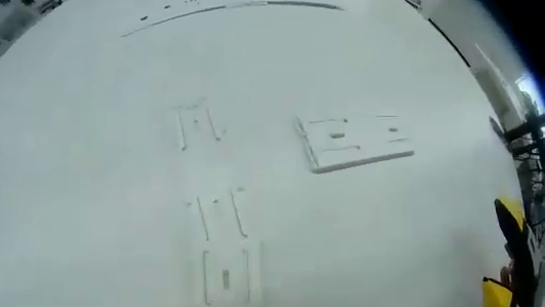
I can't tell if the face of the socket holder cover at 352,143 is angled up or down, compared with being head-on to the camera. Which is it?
Up
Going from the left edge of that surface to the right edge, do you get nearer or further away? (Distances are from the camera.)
Further away
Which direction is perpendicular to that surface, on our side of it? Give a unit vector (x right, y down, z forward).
(0.14, -0.42, -0.90)
